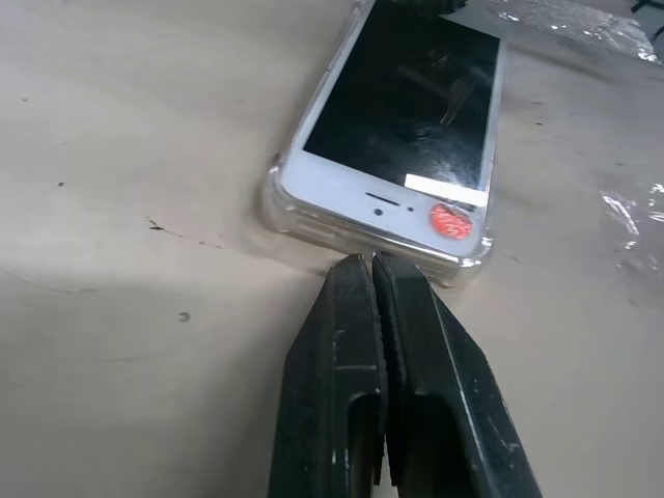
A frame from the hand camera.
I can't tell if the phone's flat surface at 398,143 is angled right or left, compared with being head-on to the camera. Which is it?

Right.

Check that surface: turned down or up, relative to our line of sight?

Up.

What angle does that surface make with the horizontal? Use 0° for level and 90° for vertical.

2°.

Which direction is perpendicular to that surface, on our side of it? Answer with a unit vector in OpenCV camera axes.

x=0.19, y=-0.52, z=-0.84

